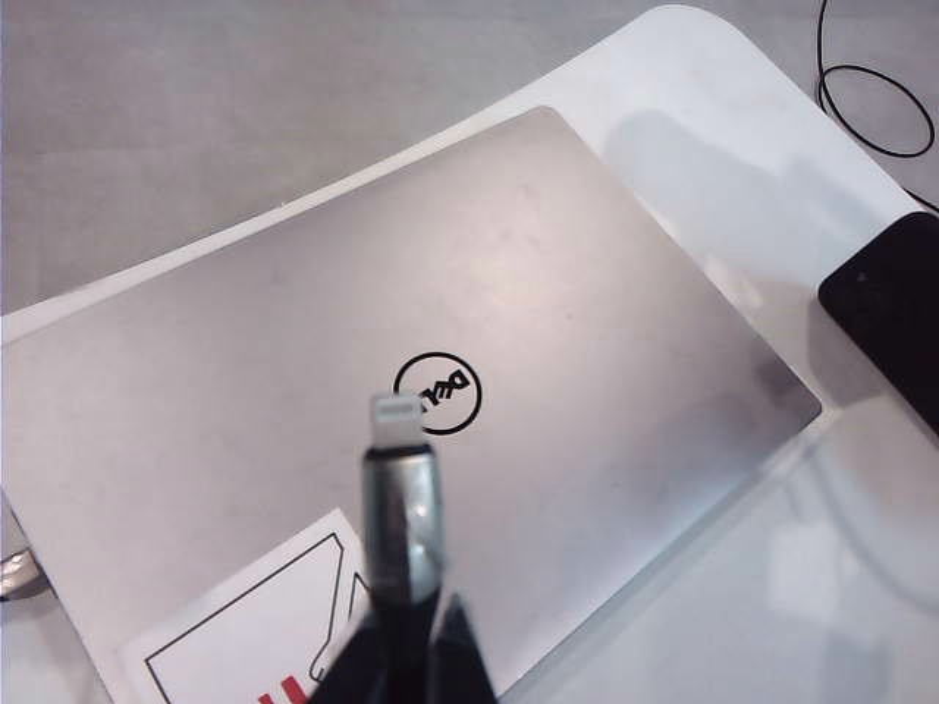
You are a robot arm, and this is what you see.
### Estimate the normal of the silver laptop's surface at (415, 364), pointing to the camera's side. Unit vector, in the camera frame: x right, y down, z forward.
x=0.18, y=-0.42, z=-0.89

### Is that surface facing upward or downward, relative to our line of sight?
upward

